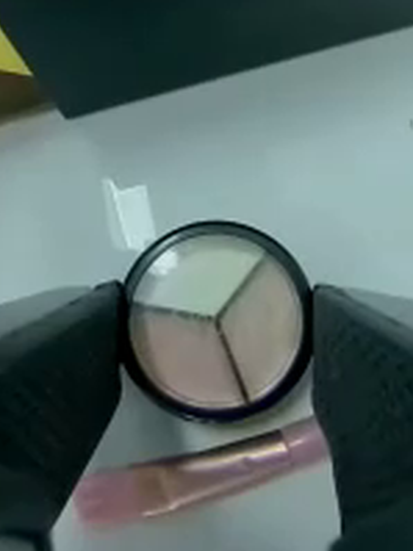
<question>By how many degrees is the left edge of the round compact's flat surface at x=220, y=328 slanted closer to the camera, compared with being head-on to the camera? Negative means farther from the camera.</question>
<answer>-1</answer>
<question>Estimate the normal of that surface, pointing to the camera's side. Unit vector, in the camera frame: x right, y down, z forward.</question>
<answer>(-0.04, 0.04, -1.00)</answer>
